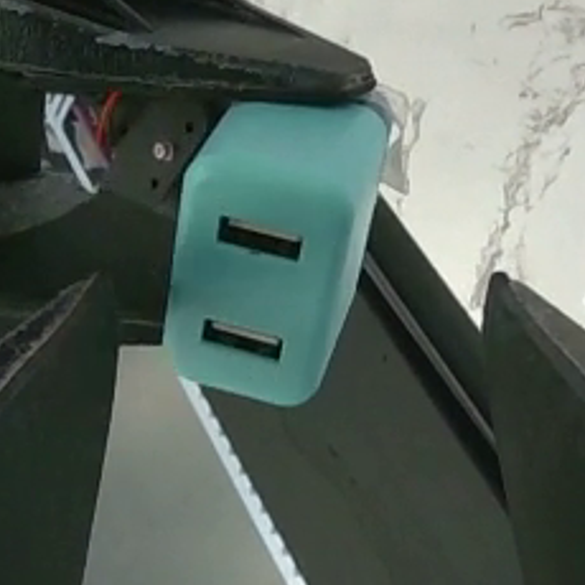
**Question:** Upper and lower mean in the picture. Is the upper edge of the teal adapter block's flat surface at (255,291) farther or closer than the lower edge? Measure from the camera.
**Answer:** Closer.

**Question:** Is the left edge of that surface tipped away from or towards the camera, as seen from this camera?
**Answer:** Away from the camera.

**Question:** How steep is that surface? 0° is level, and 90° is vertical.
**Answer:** 38 degrees.

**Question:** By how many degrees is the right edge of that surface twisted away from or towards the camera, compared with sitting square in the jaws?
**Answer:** Towards the camera by 13 degrees.

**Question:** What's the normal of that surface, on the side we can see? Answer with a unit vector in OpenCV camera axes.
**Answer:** (-0.24, 0.48, -0.85)

